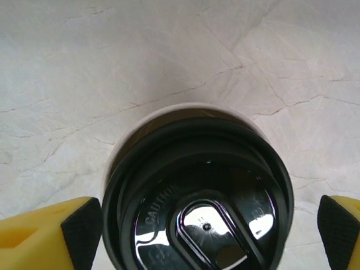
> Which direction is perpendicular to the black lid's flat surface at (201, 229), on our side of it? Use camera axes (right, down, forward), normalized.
[0.09, 0.19, -0.98]
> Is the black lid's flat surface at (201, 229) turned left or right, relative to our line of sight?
Right.
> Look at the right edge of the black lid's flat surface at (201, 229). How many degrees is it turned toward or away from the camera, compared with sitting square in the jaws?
Away by 11°.
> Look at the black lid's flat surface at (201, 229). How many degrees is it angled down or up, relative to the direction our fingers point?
Up by 20°.
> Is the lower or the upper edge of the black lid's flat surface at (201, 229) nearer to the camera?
Upper.
